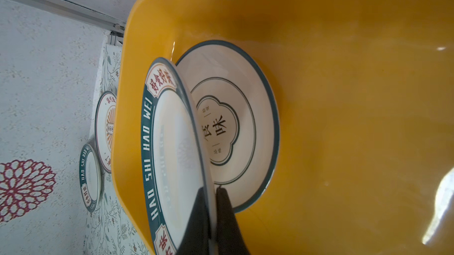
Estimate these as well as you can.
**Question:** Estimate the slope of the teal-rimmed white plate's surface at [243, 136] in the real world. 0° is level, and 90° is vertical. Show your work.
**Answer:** Normal (right, down, forward): [-0.60, 0.11, -0.79]
Up: [-0.56, 0.13, -0.81]
Result: 2 degrees

